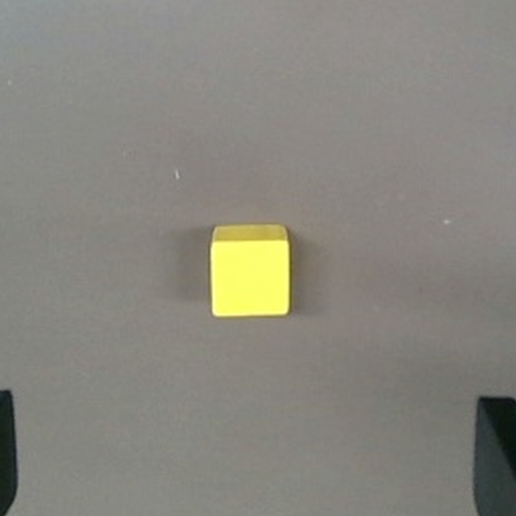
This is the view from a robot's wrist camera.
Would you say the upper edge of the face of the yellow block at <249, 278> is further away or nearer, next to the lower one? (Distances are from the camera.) nearer
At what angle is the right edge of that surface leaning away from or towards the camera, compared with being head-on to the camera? towards the camera by 3 degrees
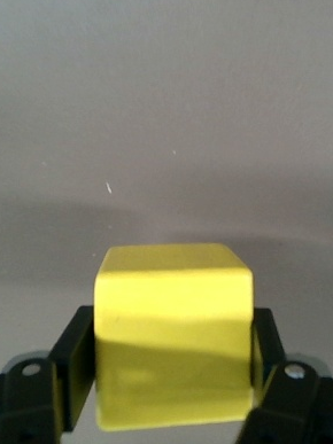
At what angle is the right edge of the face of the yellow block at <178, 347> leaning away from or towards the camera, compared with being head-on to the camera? away from the camera by 2 degrees
